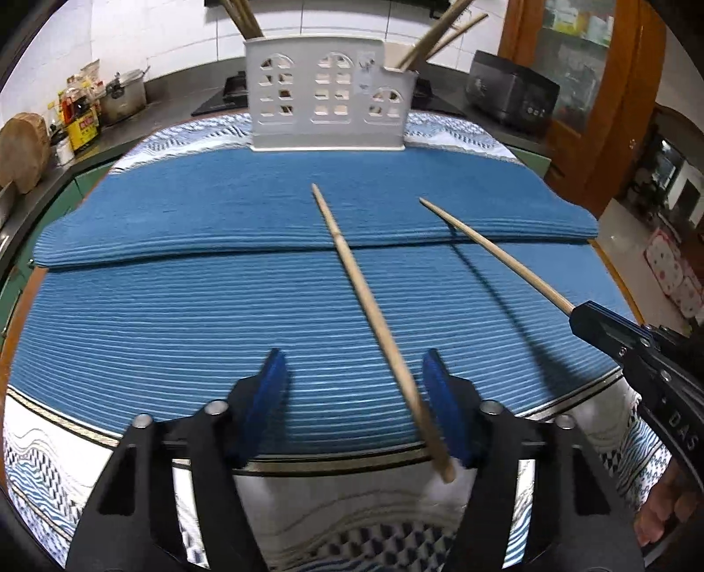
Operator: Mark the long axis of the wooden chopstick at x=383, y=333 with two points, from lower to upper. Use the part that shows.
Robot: x=452, y=481 and x=312, y=184
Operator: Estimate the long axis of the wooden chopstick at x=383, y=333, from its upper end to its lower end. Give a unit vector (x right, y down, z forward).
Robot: (0.36, 0.78, -0.51)
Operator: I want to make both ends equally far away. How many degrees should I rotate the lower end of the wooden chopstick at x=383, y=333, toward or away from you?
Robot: turn it away from me by 28°
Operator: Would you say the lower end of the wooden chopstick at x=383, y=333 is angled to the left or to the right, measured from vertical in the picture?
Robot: right
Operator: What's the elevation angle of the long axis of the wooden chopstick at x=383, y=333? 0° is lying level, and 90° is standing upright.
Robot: 4°
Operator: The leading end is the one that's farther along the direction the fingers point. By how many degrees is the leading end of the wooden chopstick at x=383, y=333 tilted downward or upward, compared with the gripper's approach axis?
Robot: up by 41°
